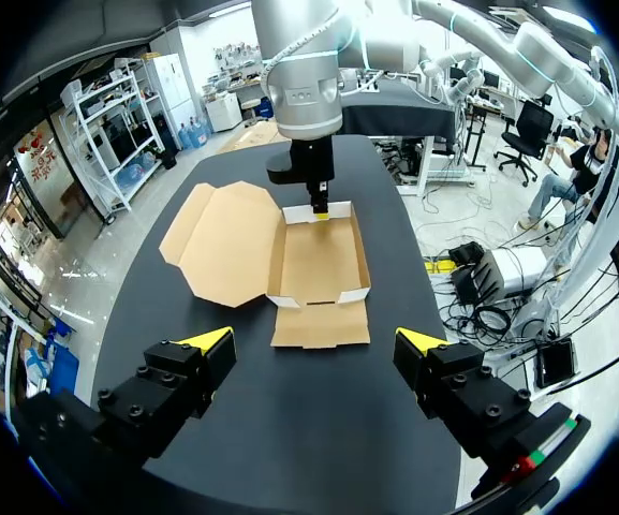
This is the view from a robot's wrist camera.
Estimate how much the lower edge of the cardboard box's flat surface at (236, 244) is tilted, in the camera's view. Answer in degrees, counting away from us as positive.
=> -35
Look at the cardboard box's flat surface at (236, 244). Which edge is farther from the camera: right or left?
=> the right edge
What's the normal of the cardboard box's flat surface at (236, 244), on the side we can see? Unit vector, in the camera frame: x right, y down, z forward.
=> [0.46, -0.52, -0.72]
